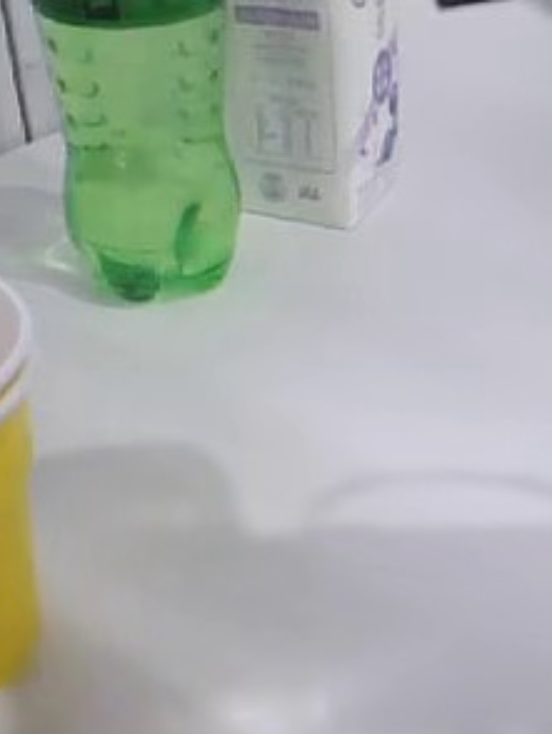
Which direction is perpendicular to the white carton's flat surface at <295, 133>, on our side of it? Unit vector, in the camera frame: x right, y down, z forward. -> x=-0.44, y=0.51, z=-0.74
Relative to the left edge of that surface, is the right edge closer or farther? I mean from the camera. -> Closer
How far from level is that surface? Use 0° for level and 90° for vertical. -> 88°
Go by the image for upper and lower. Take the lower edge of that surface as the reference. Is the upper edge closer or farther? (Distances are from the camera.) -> Closer
